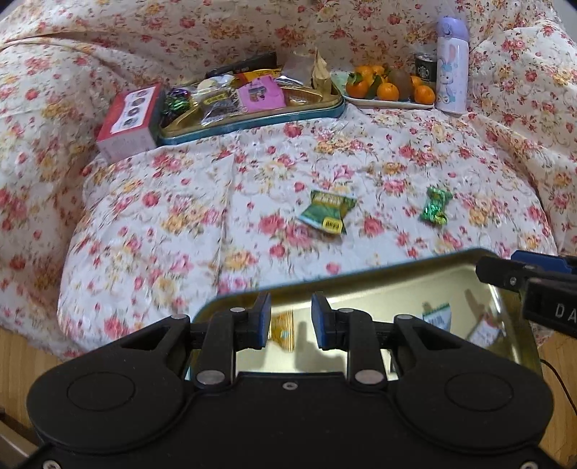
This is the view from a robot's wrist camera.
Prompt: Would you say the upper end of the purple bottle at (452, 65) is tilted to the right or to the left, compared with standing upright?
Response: to the left

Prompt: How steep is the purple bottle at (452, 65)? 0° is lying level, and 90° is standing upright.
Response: 68 degrees

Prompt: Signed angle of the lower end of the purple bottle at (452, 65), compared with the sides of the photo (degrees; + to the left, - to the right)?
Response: 0

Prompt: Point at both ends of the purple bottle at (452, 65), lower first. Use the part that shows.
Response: (450, 113) and (450, 16)

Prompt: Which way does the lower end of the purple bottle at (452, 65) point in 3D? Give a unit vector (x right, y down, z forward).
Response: [0.07, 0.83, 0.56]

